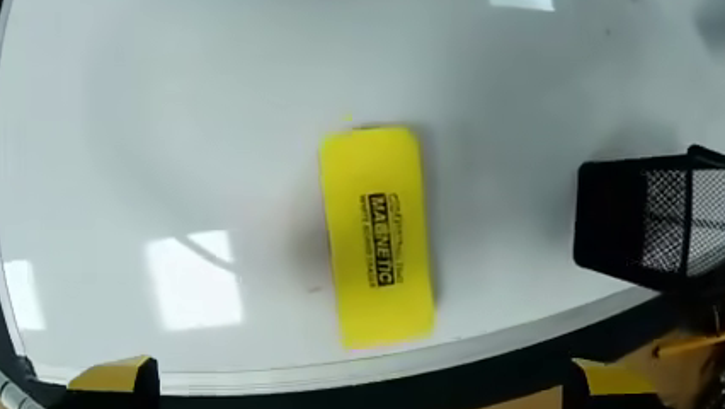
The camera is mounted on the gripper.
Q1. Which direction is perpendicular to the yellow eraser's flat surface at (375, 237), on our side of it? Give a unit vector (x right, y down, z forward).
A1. x=0.07, y=0.03, z=-1.00

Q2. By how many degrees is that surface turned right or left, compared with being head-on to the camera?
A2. Right by 6°.

